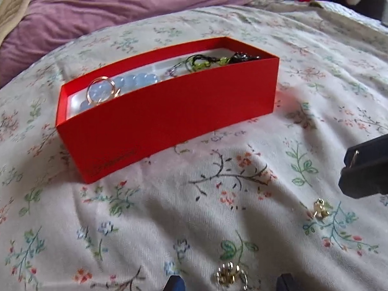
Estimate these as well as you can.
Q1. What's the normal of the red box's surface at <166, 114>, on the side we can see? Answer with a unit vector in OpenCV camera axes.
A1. (0.41, 0.52, -0.75)

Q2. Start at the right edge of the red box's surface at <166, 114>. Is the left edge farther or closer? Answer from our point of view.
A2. closer

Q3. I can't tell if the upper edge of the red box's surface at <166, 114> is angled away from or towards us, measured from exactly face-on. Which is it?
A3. towards us

